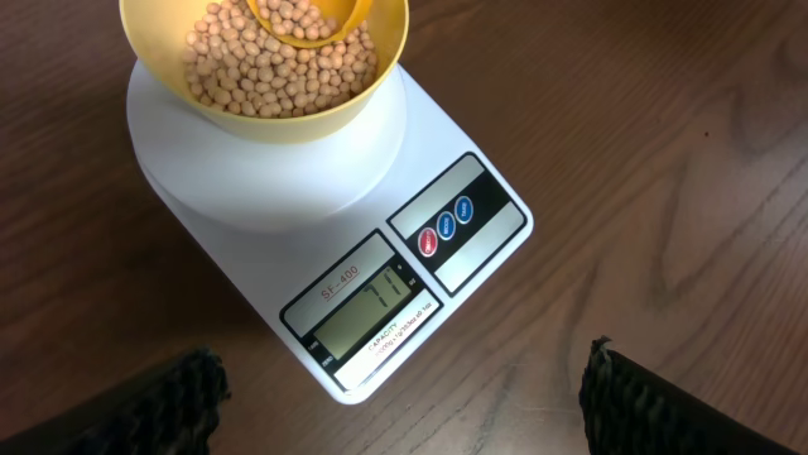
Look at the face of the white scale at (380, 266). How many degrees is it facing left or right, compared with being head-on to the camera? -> right by 10 degrees
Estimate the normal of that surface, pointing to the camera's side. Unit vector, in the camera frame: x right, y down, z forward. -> x=0.23, y=-0.18, z=-0.96
